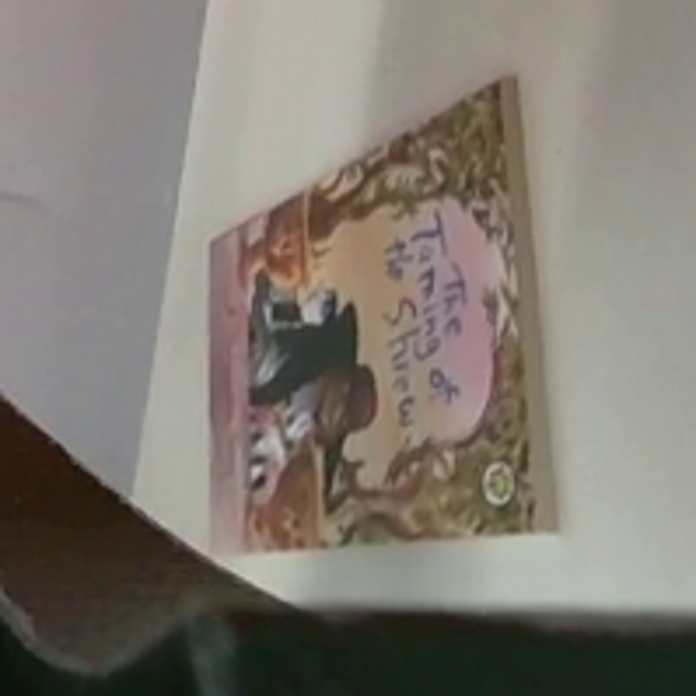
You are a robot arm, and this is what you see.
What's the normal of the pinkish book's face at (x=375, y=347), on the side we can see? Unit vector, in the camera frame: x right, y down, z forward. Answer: (-0.87, -0.09, -0.49)
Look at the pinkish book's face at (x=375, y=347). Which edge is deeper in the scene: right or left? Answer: The left edge.
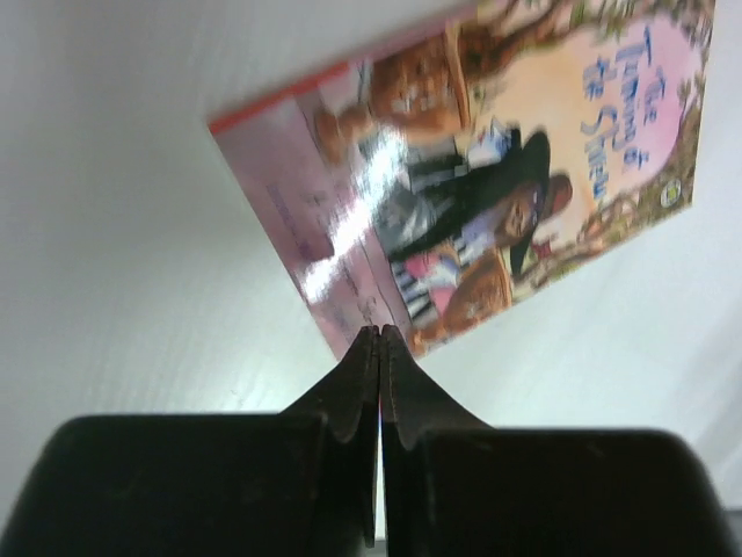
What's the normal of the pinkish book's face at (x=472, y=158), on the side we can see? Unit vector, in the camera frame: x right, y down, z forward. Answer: (0.36, 0.48, -0.81)
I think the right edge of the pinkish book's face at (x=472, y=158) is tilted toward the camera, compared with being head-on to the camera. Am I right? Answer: No.
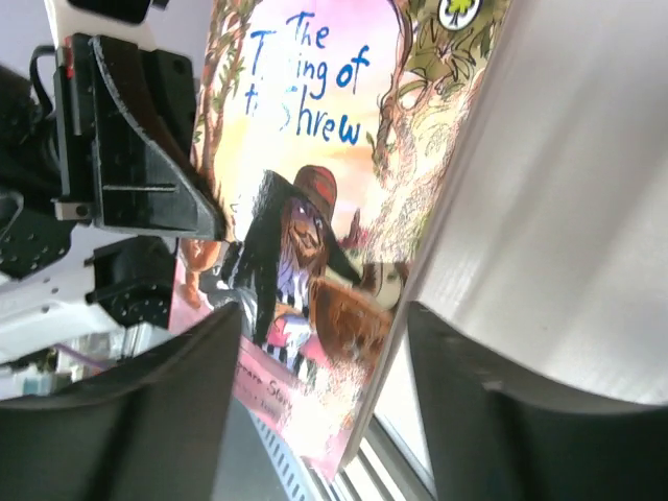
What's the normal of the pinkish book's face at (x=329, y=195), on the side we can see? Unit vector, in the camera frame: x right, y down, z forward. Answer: (-0.61, 0.12, -0.78)
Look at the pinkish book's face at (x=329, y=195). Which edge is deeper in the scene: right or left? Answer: The left edge.
